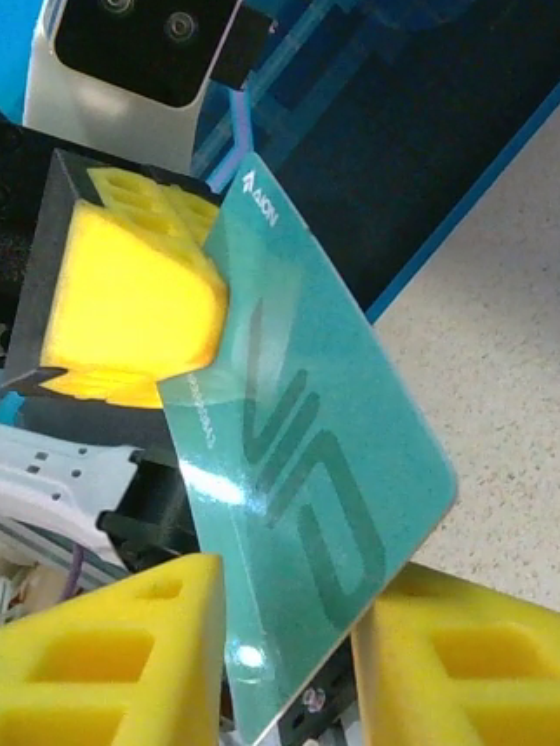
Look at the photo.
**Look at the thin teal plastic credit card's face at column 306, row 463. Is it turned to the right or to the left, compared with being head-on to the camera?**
To the left.

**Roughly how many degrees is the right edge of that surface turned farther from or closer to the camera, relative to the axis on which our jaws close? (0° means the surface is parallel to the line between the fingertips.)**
56 degrees closer to the camera.

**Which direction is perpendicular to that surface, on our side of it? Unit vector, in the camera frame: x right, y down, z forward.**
[-0.84, -0.15, -0.52]

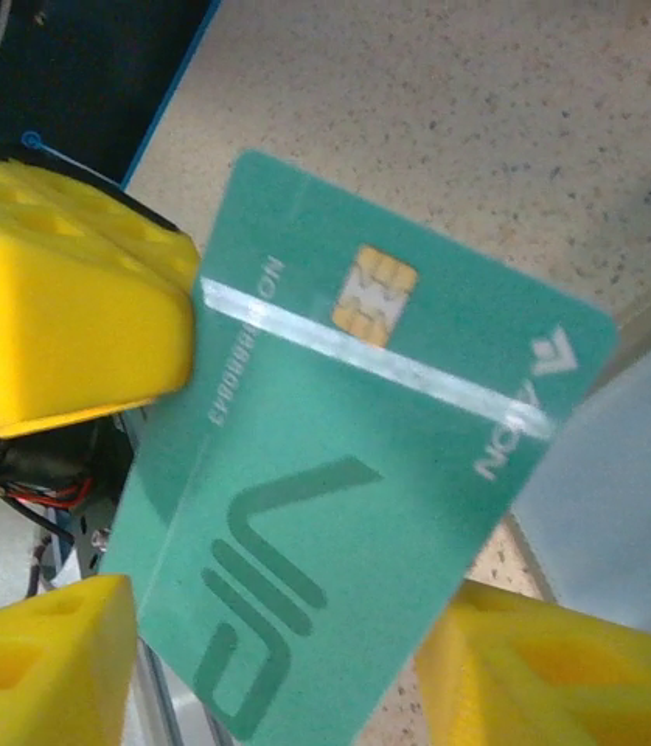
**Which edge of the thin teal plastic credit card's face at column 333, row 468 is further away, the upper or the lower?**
The lower edge.

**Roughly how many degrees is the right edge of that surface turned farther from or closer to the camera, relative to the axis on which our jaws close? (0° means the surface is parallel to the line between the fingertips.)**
35 degrees closer to the camera.

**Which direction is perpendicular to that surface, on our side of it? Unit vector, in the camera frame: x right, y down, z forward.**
[-0.49, 0.11, -0.86]

